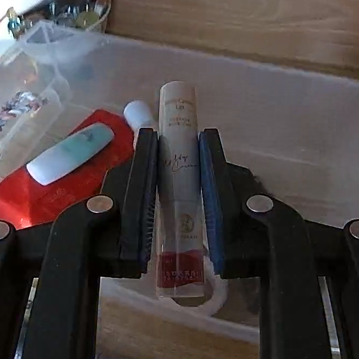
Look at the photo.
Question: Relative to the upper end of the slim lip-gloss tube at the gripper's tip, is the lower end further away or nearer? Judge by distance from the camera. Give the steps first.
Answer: Ends: lower [182, 297]; upper [178, 81]
Axis, upper to lower (right, down, forward): [0.02, 0.93, -0.36]
Result: nearer

